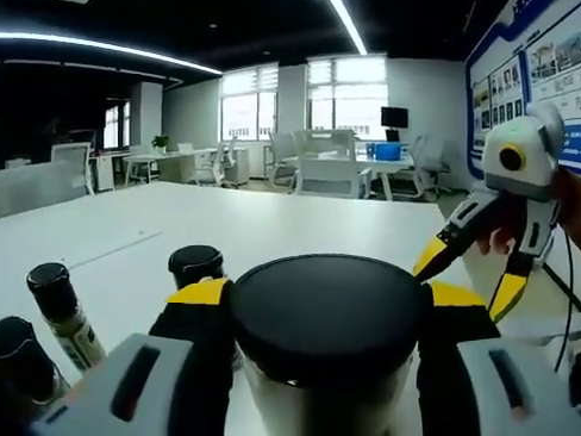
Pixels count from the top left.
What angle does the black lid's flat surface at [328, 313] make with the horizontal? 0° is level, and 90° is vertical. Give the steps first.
Normal (right, down, forward): x=-0.02, y=-0.96, z=-0.29
Up: x=-0.02, y=-0.95, z=-0.30
Result: 1 degree
